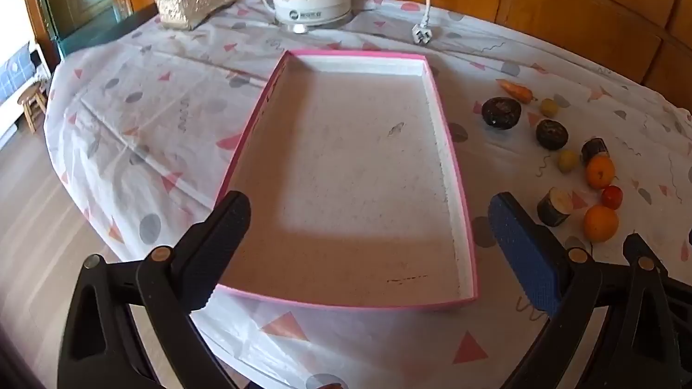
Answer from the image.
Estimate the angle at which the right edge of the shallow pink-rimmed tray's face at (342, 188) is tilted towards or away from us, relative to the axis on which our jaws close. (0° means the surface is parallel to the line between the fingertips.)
Away by 2 deg
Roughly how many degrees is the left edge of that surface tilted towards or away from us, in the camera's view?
Away by 1 deg
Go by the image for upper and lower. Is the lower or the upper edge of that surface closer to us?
Lower
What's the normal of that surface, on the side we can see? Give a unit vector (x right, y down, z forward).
[-0.01, -0.54, -0.84]
